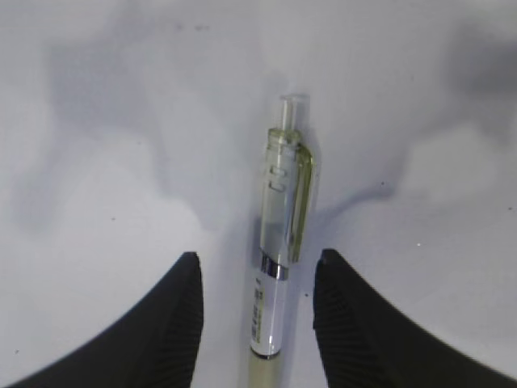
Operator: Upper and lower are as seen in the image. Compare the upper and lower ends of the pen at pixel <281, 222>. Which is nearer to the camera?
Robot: The upper end.
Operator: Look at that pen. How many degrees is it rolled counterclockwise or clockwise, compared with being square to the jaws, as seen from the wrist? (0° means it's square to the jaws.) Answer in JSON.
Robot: {"direction": "clockwise", "degrees": 5}
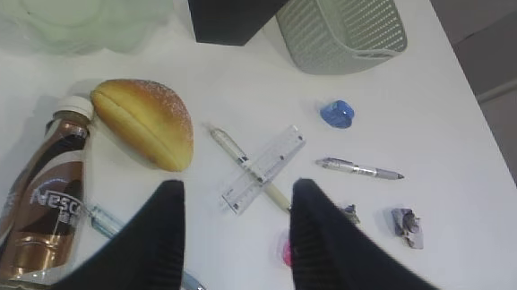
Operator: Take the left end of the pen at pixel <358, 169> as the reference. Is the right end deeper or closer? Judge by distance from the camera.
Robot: Deeper.
